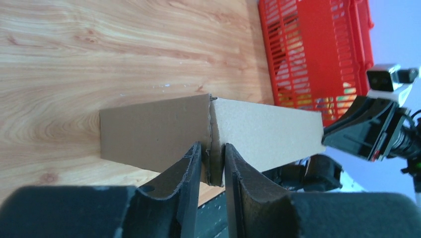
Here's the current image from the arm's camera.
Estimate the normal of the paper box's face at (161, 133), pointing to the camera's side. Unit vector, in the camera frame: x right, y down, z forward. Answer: x=-0.65, y=-0.01, z=-0.76
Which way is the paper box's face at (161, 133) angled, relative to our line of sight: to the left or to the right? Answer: to the left
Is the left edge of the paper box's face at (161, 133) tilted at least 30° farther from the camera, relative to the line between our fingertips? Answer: yep
